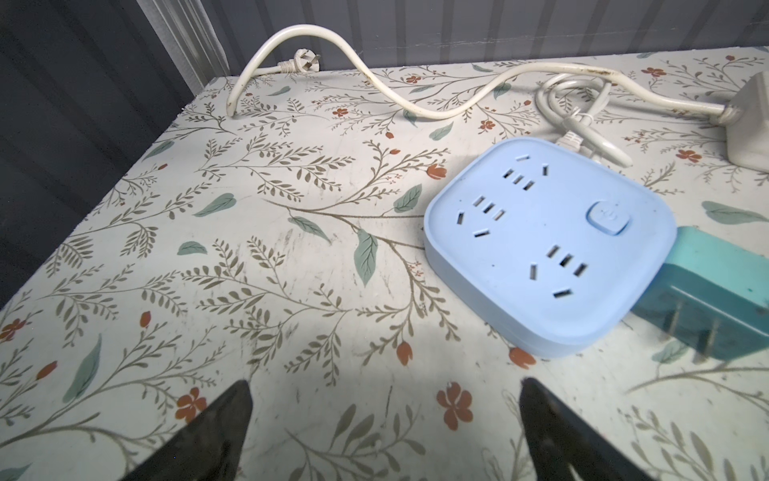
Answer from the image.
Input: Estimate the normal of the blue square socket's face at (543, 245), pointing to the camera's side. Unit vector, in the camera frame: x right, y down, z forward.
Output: (-0.12, -0.55, -0.83)
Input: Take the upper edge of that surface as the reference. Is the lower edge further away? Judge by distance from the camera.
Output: no
